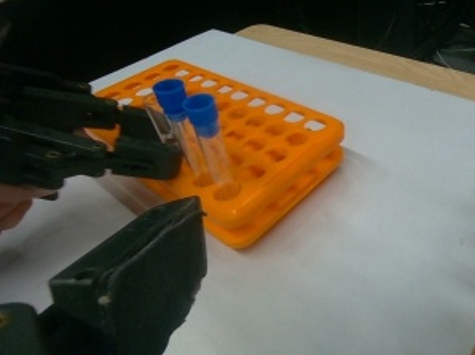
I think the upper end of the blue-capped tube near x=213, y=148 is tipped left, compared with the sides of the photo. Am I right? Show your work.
Ends: upper x=196, y=94; lower x=230, y=198
Result: Yep.

